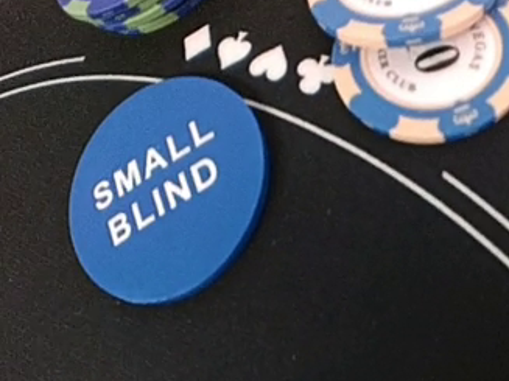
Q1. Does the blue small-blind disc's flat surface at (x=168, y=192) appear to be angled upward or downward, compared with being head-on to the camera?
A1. Up

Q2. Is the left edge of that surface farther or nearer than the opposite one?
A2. Farther

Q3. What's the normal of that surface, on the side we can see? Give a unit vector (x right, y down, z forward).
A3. (-0.37, -0.29, -0.88)

